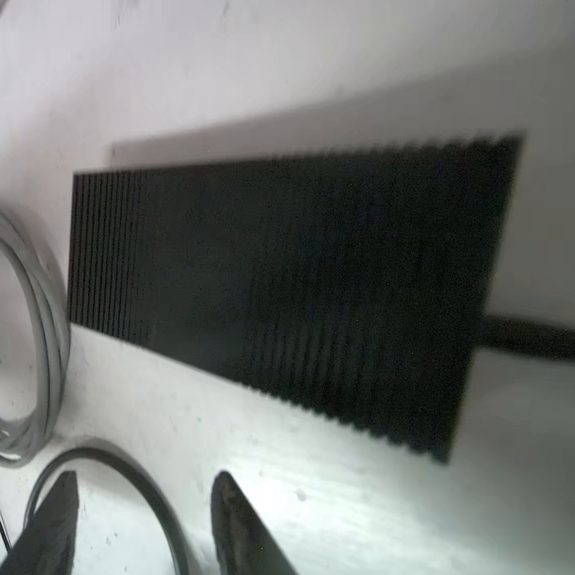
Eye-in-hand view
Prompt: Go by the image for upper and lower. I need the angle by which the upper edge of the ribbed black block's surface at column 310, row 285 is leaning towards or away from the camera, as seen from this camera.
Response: 2° towards the camera

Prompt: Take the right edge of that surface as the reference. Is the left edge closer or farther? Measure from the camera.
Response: farther

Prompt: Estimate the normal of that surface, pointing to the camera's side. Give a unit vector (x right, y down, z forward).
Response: x=-0.33, y=0.04, z=-0.94

